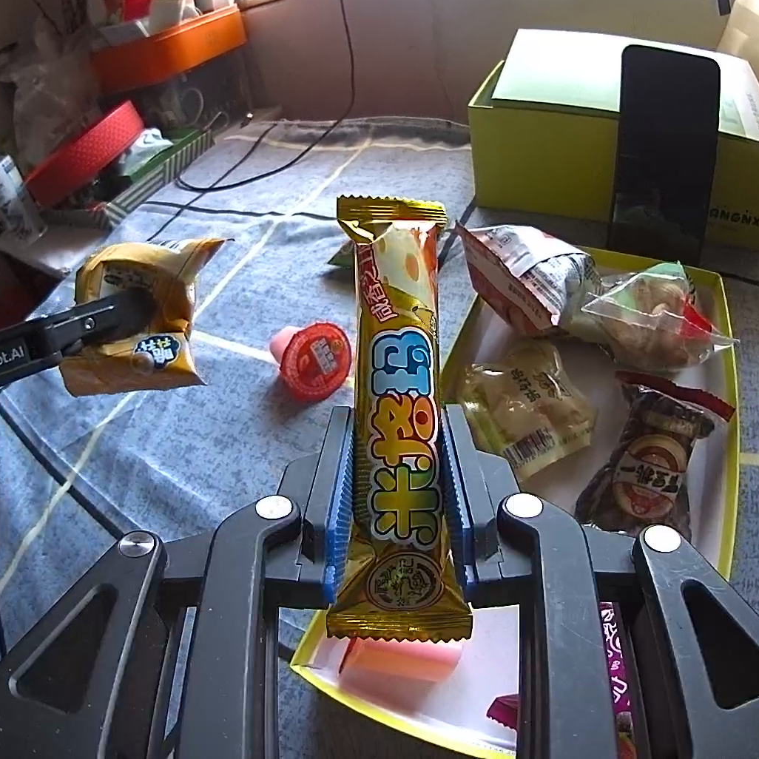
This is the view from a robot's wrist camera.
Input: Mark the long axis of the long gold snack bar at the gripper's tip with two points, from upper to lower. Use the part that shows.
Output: [398, 194] and [396, 642]
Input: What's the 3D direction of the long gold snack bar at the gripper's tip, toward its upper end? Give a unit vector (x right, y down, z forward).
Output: x=0.02, y=-0.97, z=0.25
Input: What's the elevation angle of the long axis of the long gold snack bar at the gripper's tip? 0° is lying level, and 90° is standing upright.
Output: 23°
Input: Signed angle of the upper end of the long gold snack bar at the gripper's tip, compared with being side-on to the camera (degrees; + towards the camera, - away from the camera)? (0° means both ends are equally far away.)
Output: -12
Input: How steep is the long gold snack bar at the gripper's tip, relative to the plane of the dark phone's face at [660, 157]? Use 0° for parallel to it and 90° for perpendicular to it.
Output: 41°
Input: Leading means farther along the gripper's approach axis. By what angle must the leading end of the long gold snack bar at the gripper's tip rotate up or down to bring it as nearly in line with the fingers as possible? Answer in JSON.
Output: {"turn": "down", "degrees": 51}
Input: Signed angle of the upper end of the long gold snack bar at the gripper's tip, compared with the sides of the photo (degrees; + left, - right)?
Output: 0
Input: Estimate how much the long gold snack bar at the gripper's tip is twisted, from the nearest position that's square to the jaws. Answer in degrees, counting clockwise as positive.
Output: 0
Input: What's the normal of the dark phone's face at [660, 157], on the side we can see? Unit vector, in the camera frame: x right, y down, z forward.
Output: x=-0.51, y=0.49, z=-0.71
